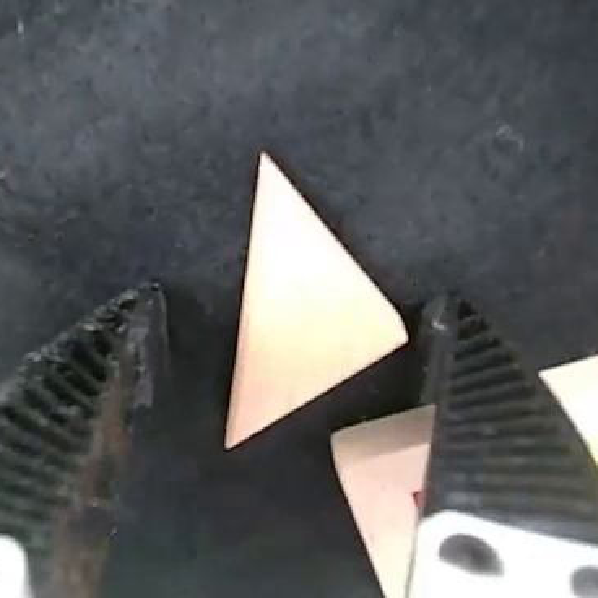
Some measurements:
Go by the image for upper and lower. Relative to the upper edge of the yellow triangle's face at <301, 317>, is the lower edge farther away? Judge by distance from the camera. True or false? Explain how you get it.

Normal (right, down, forward): (0.04, 0.49, -0.87)
Result: True.

